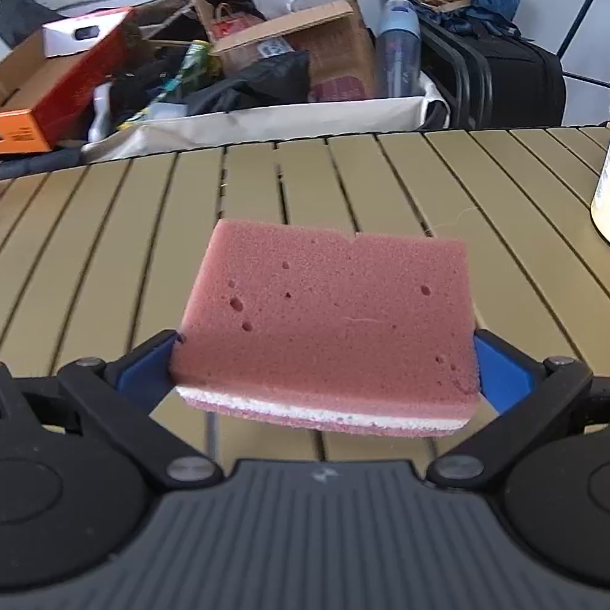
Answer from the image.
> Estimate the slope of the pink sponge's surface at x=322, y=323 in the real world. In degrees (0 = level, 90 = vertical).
12 degrees
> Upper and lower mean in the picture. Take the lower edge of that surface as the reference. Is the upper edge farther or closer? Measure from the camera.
farther
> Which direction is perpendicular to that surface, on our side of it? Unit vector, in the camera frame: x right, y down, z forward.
[-0.02, -0.54, -0.84]
